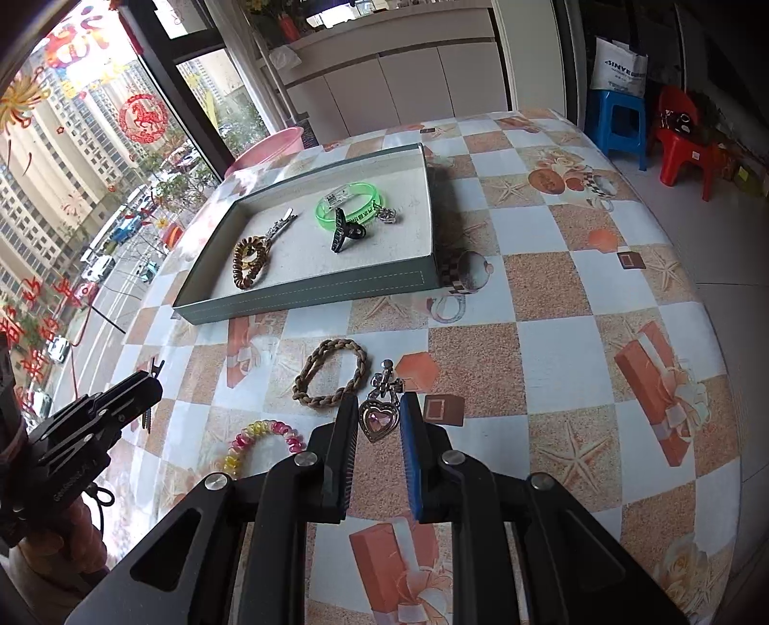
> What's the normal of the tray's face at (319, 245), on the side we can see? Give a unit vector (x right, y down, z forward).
[-0.28, -0.56, -0.78]
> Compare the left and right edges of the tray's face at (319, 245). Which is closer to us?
Right.
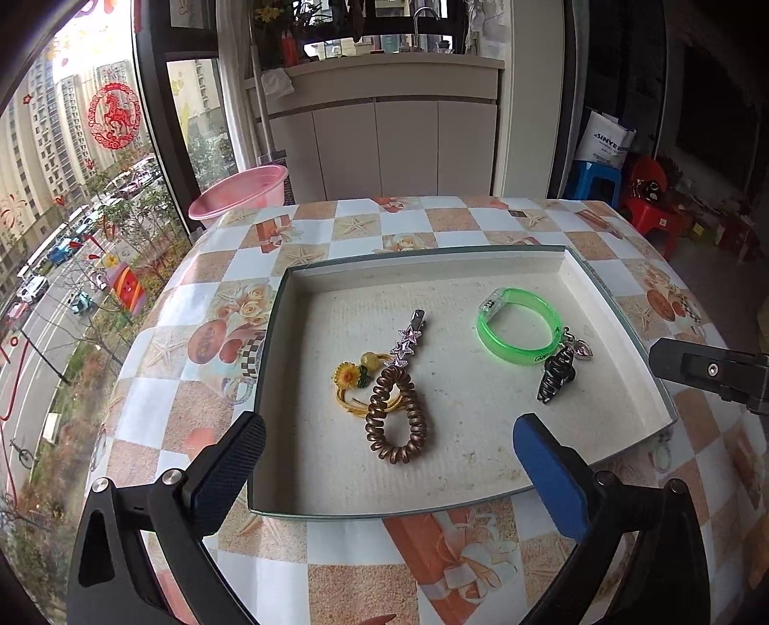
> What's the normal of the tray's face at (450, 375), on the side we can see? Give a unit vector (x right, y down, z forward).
[-0.06, -0.70, -0.71]
